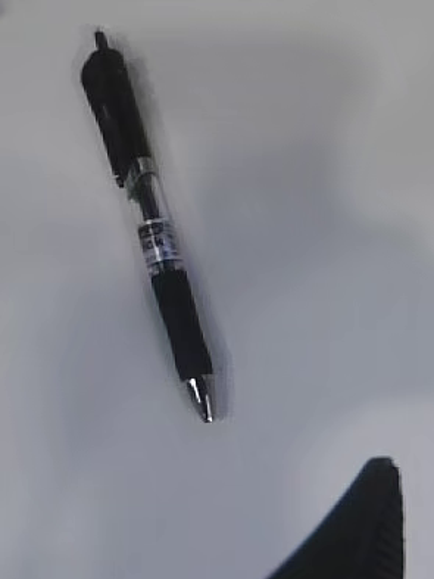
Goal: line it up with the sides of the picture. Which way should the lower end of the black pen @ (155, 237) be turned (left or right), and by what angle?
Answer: turn it 17° left
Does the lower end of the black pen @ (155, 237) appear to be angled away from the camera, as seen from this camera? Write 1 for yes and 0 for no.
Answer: 0
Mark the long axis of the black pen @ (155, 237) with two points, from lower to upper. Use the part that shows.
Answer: (212, 420) and (91, 32)
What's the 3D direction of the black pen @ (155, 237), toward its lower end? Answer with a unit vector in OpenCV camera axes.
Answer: [0.27, 0.93, -0.26]
